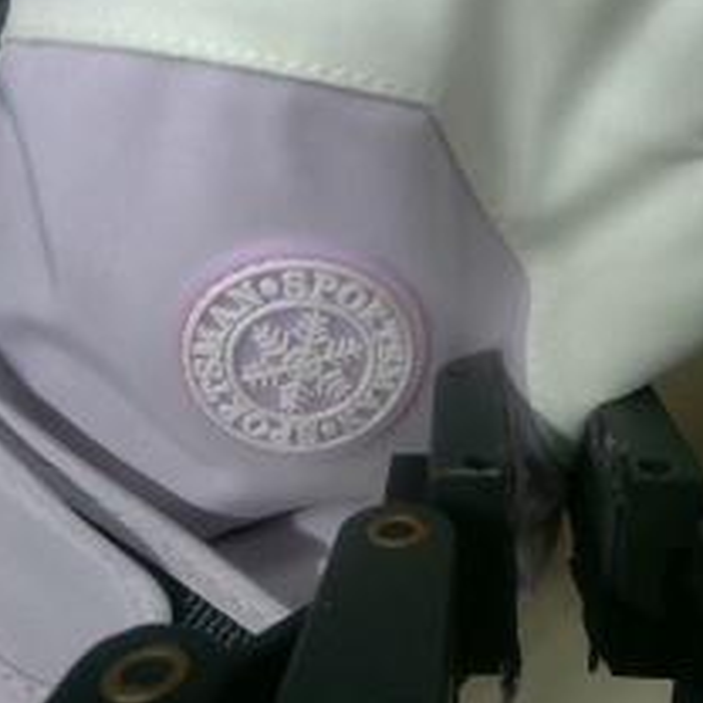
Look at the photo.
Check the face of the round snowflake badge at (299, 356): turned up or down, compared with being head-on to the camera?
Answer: Down.
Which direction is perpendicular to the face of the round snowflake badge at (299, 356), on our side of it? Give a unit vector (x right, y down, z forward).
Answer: [0.04, 0.38, -0.92]
